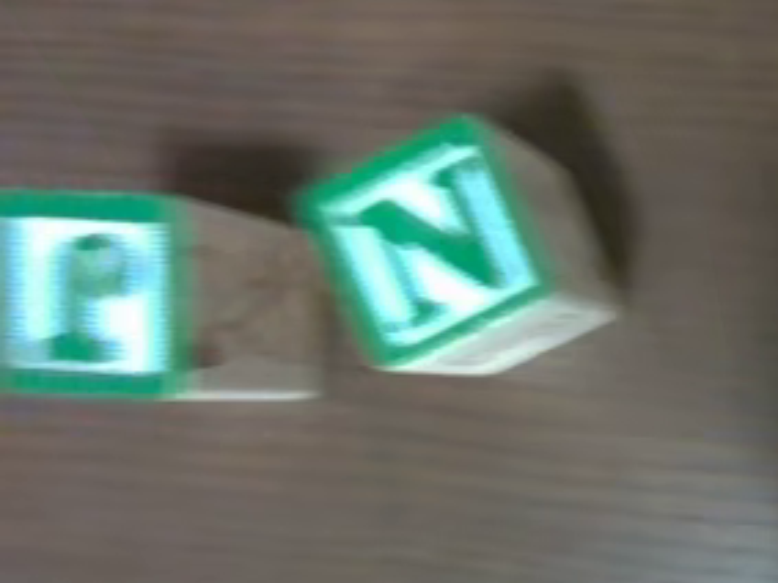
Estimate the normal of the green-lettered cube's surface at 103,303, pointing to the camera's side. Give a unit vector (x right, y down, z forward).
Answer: (-0.52, -0.09, -0.85)
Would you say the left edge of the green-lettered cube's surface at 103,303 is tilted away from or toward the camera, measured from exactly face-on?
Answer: away
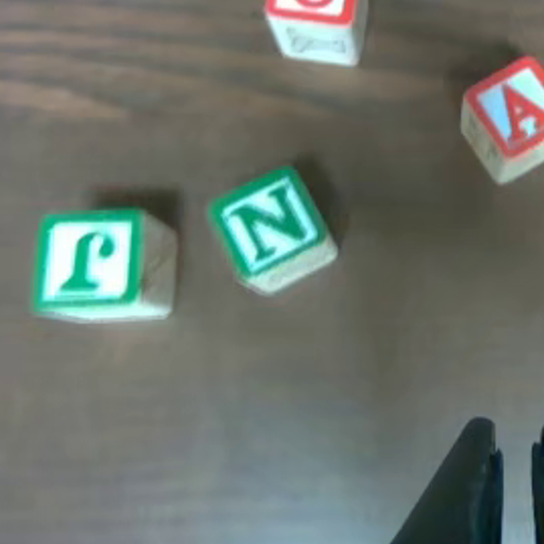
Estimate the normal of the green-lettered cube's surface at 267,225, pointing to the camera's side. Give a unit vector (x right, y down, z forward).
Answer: (-0.19, -0.15, -0.97)
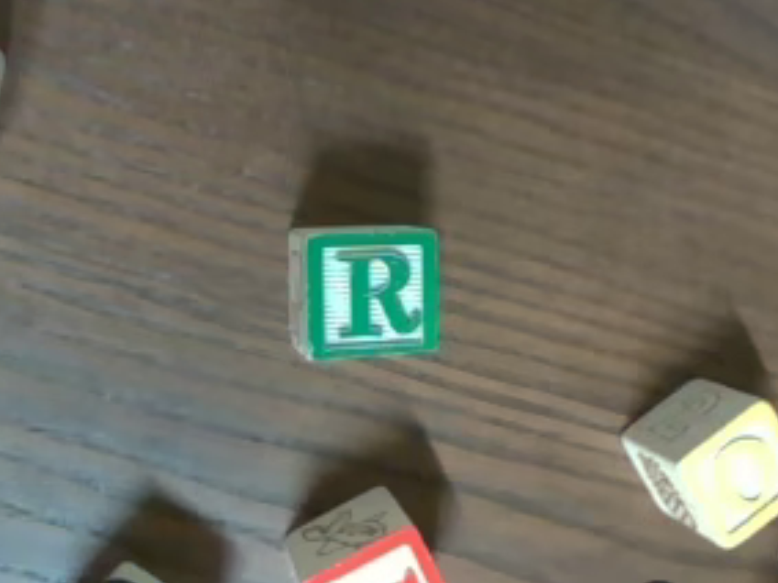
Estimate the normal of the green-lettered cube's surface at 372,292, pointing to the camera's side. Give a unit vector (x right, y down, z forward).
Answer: (0.22, 0.13, -0.97)
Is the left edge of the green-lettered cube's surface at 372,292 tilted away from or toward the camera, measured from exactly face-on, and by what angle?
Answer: toward by 12°
